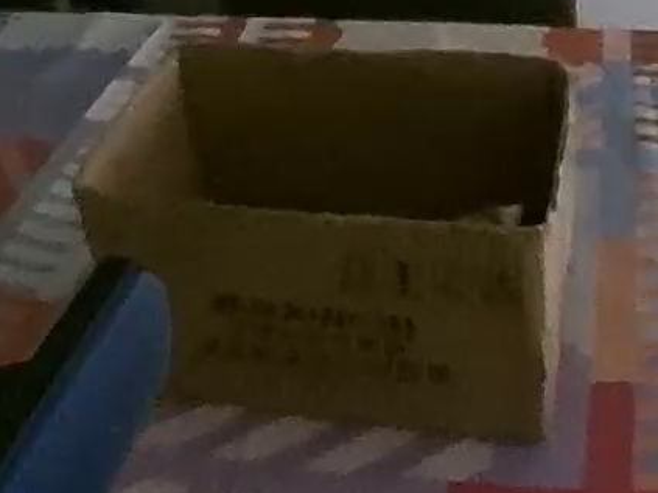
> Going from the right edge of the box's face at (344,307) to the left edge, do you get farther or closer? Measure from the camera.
Farther.
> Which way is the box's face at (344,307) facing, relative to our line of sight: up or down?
Down.
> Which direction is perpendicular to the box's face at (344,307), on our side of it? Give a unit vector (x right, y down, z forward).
(-0.27, 0.66, -0.70)
